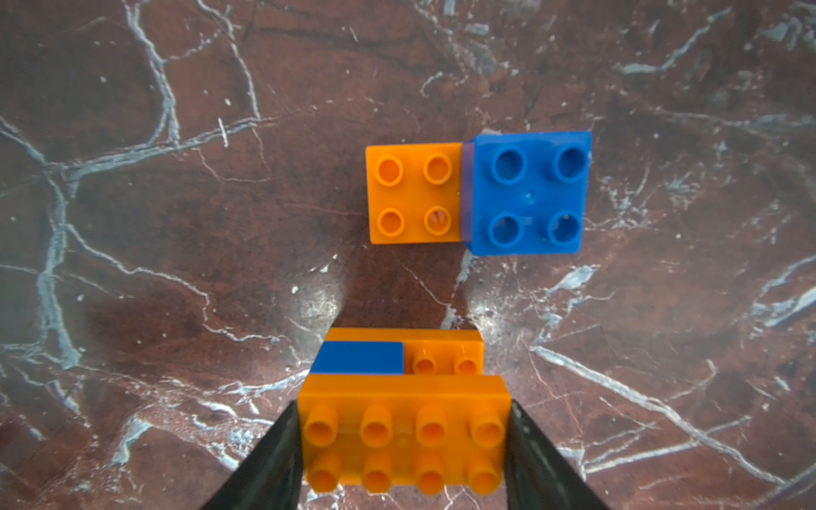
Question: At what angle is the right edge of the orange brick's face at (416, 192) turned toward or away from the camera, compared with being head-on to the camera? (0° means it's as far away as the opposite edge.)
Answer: Away by 5 degrees

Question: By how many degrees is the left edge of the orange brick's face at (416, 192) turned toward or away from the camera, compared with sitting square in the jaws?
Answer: Toward by 2 degrees

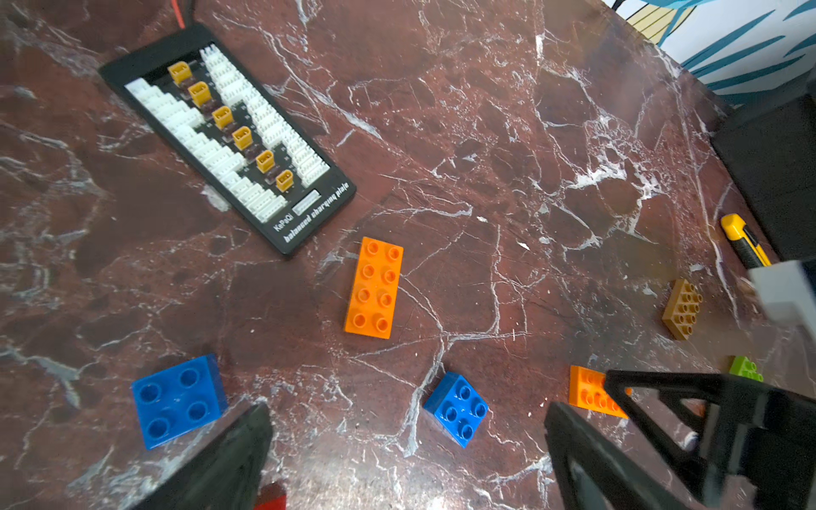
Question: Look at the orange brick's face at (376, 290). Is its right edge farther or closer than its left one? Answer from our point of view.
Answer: Farther

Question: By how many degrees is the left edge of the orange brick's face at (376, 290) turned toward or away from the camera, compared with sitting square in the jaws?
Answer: Toward by 22 degrees

